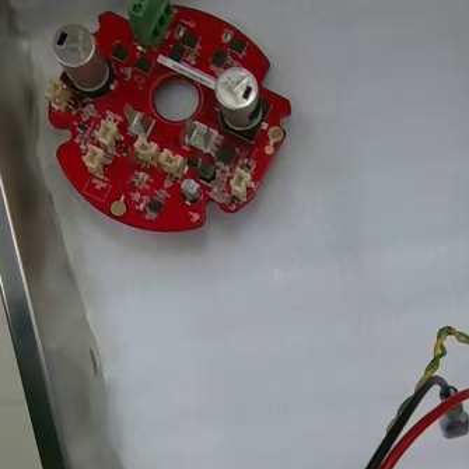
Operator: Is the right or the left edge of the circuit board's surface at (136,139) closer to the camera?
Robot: Right.
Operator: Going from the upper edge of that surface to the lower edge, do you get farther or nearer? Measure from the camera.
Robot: Nearer.
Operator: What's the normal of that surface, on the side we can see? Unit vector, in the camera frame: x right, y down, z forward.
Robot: x=-0.15, y=-0.35, z=-0.92
